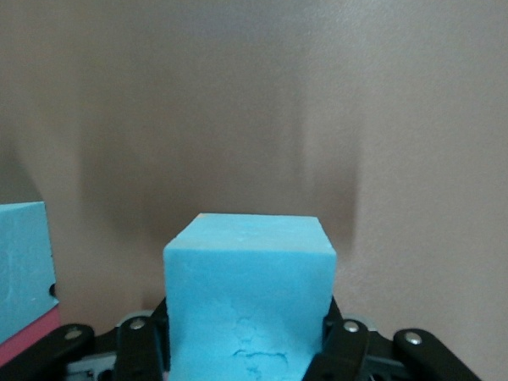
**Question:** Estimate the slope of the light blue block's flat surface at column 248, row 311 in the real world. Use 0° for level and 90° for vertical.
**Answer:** 5 degrees

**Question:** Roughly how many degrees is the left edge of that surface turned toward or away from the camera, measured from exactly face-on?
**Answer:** away by 2 degrees

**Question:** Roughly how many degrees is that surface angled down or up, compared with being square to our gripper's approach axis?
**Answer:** down by 5 degrees

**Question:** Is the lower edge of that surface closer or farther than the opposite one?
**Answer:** farther

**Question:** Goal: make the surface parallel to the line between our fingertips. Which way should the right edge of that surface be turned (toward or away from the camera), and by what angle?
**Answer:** turn it toward the camera by 2 degrees

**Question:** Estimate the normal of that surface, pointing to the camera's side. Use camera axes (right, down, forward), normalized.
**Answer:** [-0.02, 0.19, -0.98]

